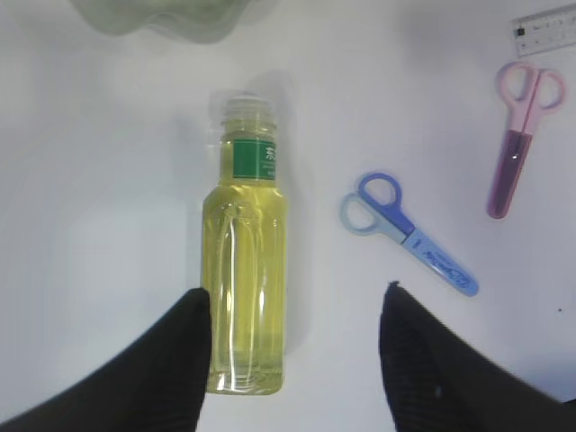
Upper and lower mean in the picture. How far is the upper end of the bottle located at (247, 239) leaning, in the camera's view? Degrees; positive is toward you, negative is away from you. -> 3
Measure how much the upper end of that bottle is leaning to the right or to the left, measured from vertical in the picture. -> 0 degrees
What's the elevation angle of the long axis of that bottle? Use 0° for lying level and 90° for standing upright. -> 2 degrees
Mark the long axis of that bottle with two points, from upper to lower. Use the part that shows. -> (248, 92) and (246, 395)
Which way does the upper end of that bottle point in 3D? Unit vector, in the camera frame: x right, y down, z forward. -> [0.00, -1.00, 0.00]
